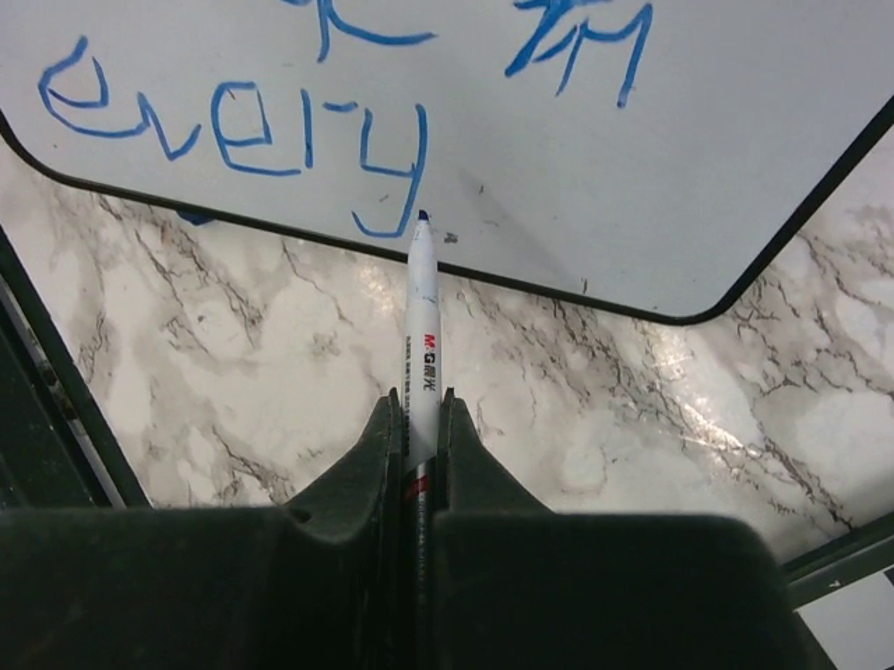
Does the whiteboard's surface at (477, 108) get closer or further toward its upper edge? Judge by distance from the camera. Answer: Closer
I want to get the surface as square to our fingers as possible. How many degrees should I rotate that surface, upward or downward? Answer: Turn it 2 degrees upward
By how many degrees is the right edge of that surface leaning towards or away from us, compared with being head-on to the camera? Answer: 9 degrees towards us
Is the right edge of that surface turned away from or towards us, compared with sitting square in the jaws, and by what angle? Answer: 10 degrees towards us
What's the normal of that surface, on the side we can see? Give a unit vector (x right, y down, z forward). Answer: [-0.18, 0.77, -0.61]
